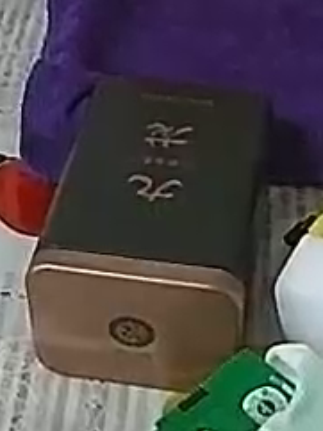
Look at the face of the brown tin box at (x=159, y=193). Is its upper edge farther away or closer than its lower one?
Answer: Farther away.
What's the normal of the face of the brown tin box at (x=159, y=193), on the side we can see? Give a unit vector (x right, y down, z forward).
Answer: (-0.02, -0.72, -0.70)
